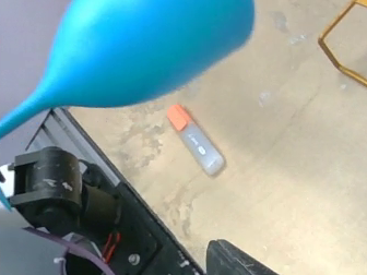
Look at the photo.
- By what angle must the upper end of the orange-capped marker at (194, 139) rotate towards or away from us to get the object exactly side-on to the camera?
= Turn it towards us by 42 degrees.
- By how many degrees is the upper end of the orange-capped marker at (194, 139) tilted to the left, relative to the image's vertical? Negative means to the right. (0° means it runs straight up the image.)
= 37
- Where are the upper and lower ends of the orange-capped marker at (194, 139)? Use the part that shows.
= (170, 107) and (218, 171)
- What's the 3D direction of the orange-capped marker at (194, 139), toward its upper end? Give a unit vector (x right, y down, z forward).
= x=-0.44, y=-0.60, z=0.67
